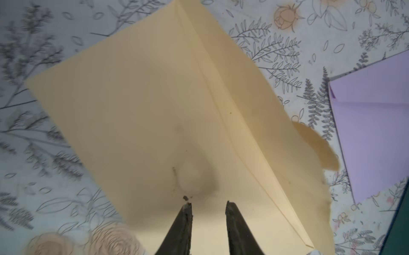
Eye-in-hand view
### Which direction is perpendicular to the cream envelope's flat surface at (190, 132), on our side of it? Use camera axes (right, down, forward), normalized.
x=0.13, y=0.04, z=-0.99

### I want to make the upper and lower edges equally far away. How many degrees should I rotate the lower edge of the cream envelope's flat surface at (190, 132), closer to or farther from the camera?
Turn it closer to the camera by 4°

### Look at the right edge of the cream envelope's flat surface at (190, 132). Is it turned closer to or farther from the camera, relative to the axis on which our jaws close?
Farther

